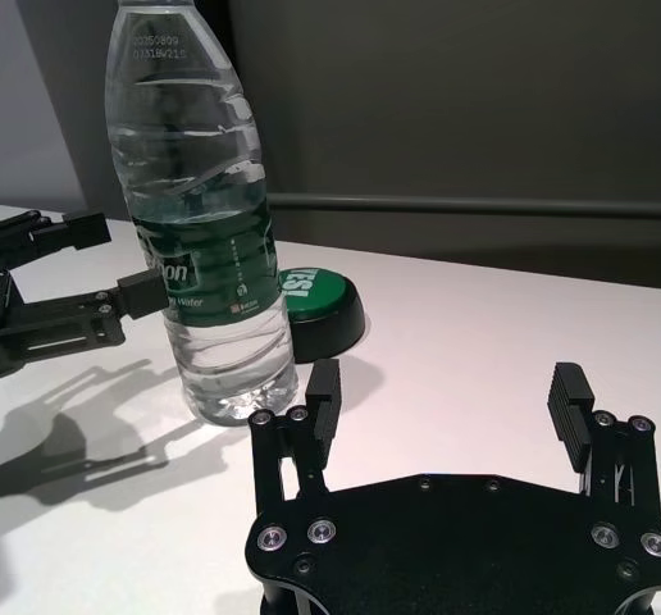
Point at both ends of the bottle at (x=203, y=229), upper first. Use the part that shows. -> (x=148, y=0) and (x=250, y=420)
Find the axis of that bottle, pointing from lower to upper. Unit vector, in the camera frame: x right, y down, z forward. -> (-0.11, -0.88, -0.46)
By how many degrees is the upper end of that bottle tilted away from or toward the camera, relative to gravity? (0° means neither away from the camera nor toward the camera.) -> Away by 2°
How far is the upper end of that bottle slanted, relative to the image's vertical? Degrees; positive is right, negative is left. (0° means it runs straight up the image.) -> -14
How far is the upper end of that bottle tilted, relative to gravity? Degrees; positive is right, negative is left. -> 0
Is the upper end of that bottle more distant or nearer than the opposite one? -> Nearer
